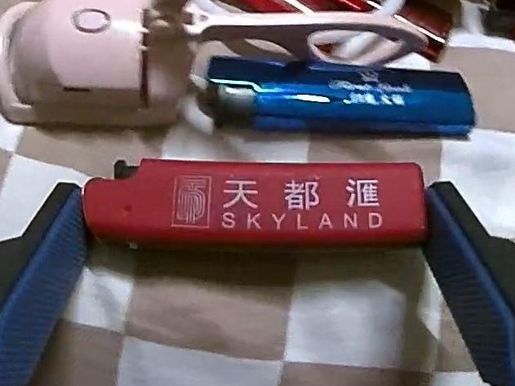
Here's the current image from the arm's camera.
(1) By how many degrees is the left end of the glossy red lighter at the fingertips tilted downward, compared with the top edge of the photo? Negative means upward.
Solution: 0
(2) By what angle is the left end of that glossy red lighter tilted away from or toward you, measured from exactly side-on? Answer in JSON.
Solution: {"direction": "away", "degrees": 3}
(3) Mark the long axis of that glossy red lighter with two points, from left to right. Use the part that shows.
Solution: (83, 199) and (426, 202)
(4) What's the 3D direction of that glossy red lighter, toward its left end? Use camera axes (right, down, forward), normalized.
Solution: (-1.00, -0.01, 0.05)
